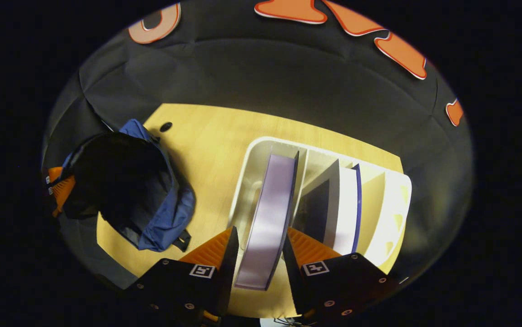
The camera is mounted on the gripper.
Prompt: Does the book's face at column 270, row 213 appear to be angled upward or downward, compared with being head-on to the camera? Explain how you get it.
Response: Normal (right, down, forward): [0.07, -0.52, -0.85]
Result: Up.

